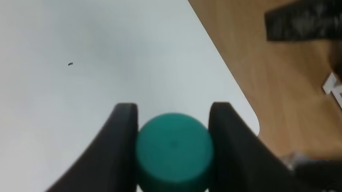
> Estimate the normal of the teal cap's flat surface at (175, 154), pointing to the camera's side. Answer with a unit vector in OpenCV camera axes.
[0.03, -0.69, -0.72]
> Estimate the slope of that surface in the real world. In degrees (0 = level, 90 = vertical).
47 degrees.
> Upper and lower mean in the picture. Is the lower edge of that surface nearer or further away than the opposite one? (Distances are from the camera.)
Nearer.
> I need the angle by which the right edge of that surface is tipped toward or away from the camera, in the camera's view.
2 degrees away.
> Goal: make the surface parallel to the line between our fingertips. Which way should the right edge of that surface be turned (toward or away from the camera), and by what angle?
Turn it 1 degree toward the camera.
